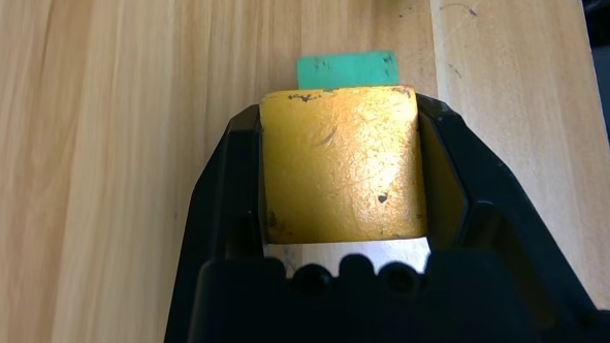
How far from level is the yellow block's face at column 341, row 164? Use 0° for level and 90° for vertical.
6°
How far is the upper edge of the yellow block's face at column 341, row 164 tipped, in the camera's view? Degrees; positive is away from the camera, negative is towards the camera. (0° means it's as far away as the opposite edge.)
-1
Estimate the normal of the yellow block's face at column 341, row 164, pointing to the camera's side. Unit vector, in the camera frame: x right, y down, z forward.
x=-0.04, y=0.03, z=-1.00
